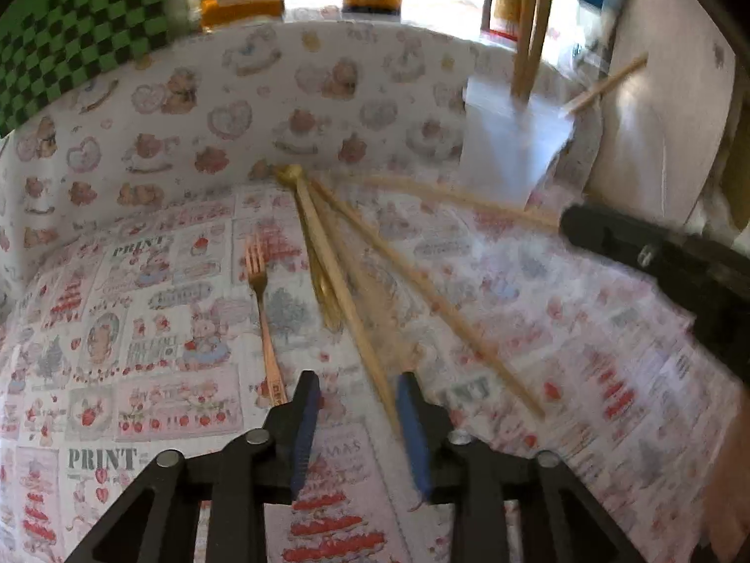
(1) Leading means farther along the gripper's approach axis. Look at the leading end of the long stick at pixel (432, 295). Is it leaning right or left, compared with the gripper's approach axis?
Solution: Left
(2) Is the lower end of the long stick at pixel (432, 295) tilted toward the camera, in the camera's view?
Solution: Yes
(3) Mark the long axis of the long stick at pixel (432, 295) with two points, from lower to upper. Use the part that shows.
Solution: (542, 418) and (312, 180)
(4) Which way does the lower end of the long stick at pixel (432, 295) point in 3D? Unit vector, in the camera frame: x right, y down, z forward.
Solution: x=0.57, y=0.64, z=-0.52
